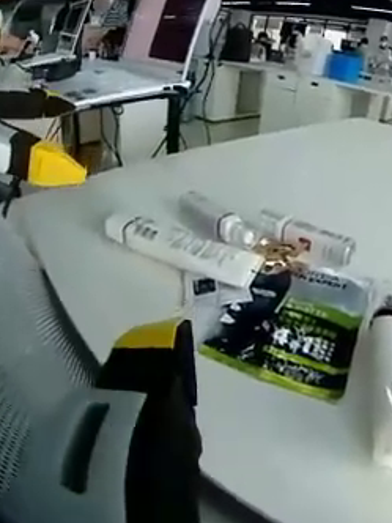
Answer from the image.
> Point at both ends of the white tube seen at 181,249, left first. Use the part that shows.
107,217 and 259,275
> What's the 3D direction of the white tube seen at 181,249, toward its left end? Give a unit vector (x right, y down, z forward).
[-0.89, -0.29, 0.36]
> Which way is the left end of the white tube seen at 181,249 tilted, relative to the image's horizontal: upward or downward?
Up
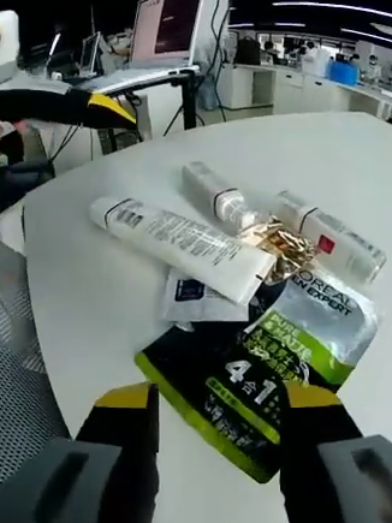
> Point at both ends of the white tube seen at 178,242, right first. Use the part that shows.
265,283 and 92,202
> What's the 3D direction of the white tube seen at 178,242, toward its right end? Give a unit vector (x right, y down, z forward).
[0.84, 0.41, -0.35]
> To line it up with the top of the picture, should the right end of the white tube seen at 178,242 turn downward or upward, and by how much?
Turn it 25 deg up
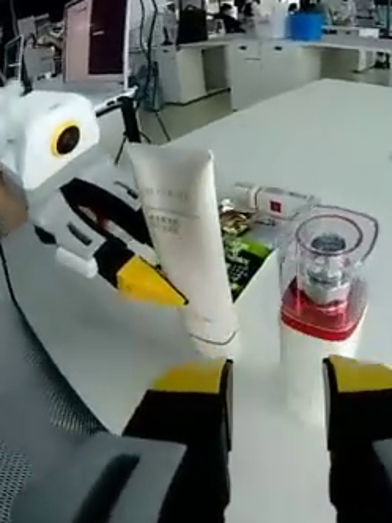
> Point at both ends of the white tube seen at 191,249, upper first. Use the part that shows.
167,136 and 222,359
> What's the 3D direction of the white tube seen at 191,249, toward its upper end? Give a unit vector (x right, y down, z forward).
[-0.20, -0.81, -0.54]
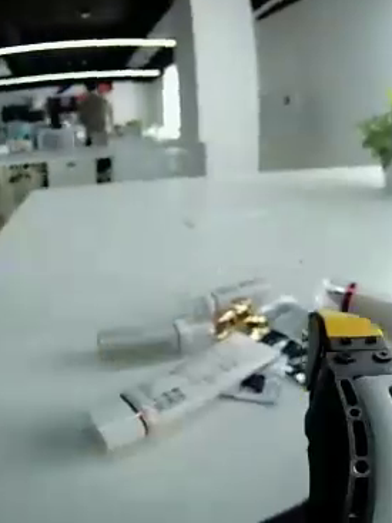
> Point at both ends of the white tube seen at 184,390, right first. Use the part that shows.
266,337 and 97,431
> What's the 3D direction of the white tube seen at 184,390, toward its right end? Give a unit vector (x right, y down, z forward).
[0.71, -0.23, 0.66]
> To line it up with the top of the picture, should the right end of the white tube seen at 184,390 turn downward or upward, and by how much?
Turn it 29 deg down
